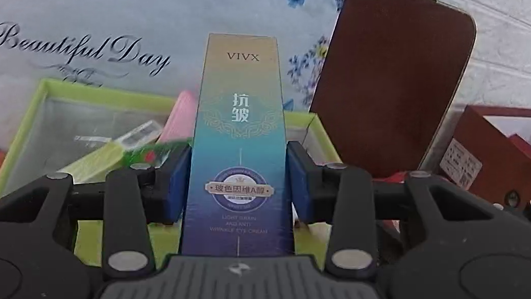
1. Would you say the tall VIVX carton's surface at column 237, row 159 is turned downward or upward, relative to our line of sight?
Up.
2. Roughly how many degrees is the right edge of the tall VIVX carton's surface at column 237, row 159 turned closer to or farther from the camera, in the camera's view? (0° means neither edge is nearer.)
2 deg farther.
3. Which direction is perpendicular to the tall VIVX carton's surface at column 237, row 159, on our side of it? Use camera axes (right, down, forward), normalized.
x=0.09, y=-0.60, z=-0.79
